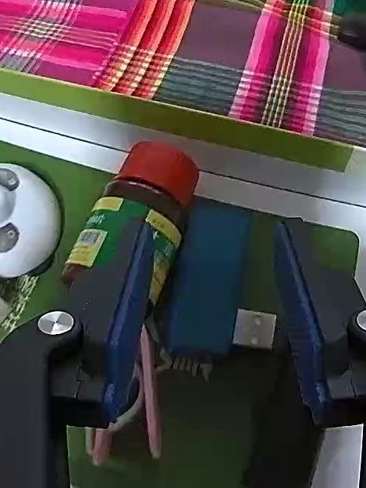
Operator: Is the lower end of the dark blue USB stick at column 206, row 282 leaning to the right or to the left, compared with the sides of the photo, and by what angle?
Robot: Left by 10°.
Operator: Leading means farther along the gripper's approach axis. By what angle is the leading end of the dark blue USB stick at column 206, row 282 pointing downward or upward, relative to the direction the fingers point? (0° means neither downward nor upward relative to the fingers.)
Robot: Up by 37°.
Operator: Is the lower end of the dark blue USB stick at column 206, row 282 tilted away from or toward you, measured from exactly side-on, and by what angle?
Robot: Toward by 18°.
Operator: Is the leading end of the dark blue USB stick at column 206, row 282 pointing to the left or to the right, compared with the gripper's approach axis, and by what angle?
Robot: Right by 11°.
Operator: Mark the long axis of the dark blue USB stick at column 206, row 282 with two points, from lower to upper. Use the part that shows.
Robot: column 192, row 361 and column 220, row 202
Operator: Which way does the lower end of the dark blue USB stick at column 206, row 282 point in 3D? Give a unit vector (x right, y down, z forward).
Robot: x=-0.19, y=0.91, z=-0.37
